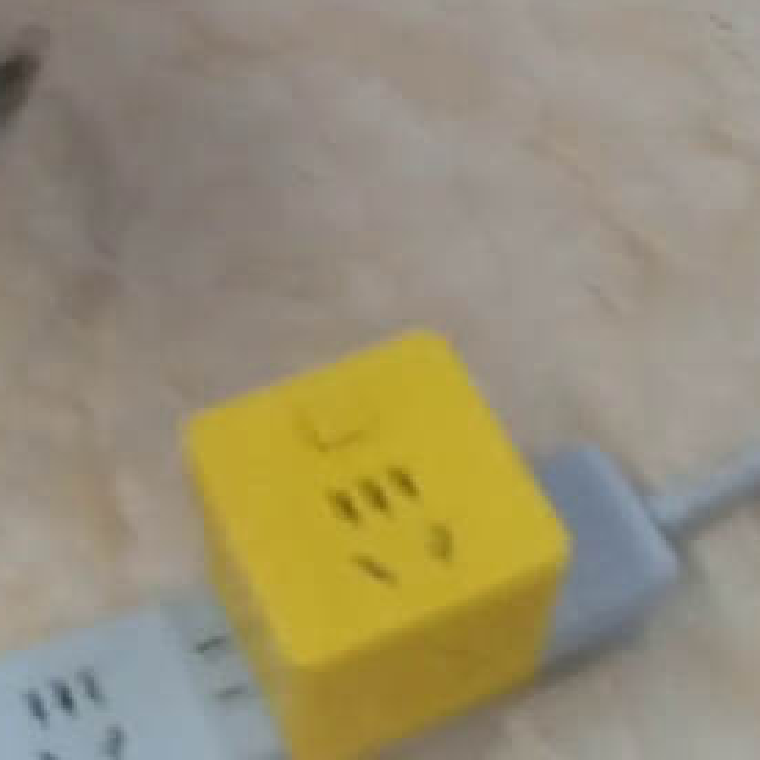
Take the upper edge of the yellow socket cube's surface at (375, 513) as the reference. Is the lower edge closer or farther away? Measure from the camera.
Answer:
closer
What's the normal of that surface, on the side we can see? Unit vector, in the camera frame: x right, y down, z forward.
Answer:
x=0.04, y=-0.56, z=-0.83
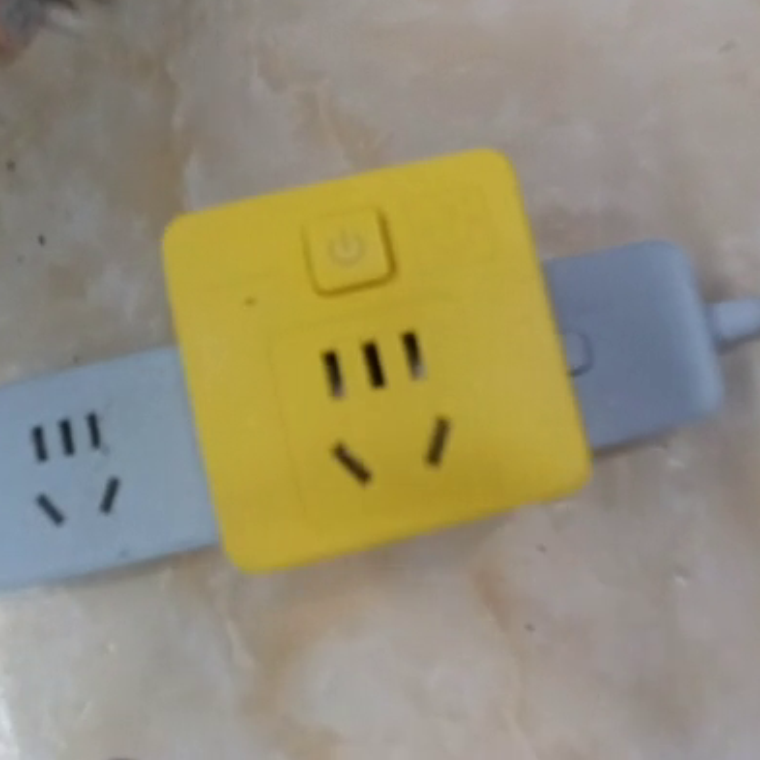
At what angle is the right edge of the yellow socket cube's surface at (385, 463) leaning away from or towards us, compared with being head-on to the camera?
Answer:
2 degrees towards us
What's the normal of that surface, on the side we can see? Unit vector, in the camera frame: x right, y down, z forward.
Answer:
x=-0.05, y=-0.11, z=-0.99
